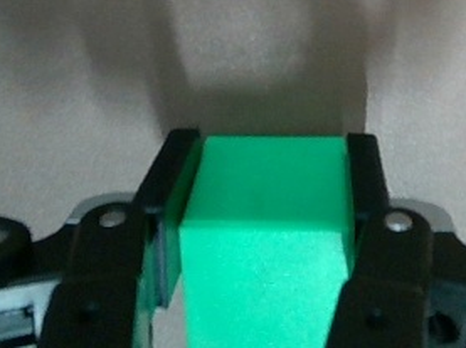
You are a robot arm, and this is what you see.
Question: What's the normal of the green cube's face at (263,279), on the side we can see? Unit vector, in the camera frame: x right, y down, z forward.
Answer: [-0.13, 0.49, -0.86]

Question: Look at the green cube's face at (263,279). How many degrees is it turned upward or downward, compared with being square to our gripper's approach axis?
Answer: Down by 5 degrees

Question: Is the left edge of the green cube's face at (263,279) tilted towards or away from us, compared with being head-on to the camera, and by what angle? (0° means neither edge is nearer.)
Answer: Away by 6 degrees

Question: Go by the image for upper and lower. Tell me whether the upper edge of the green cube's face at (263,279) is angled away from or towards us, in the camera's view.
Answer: Towards

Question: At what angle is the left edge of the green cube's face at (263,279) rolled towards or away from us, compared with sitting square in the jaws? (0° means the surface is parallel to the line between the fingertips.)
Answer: Away by 1 degree

